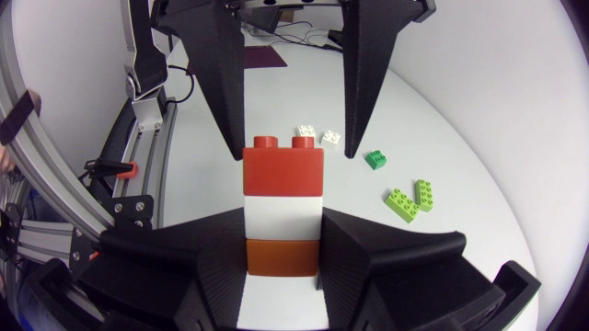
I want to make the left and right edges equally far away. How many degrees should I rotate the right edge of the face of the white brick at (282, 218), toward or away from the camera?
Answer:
0°
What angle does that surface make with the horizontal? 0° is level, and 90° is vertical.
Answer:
45°
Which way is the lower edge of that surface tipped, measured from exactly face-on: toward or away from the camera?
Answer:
away
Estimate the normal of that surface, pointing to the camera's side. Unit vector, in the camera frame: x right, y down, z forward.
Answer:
[0.05, 0.08, -1.00]
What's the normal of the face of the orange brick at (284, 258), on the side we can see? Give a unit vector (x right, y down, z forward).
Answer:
[0.04, 0.12, -0.99]
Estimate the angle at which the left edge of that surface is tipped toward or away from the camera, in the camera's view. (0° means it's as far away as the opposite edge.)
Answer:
0°
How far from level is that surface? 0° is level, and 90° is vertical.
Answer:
48°
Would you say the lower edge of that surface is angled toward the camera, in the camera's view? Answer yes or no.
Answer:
no
